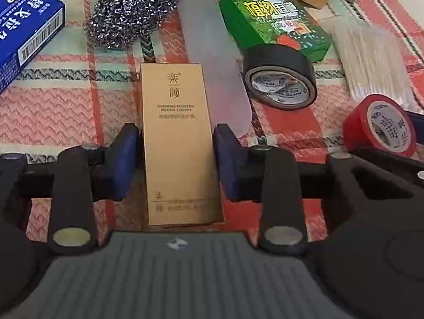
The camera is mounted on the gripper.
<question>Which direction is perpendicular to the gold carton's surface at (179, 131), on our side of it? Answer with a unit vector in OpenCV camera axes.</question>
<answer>[0.13, -0.42, -0.90]</answer>
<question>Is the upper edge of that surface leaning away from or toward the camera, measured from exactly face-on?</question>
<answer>away</answer>
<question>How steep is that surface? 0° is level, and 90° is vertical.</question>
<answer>10°</answer>
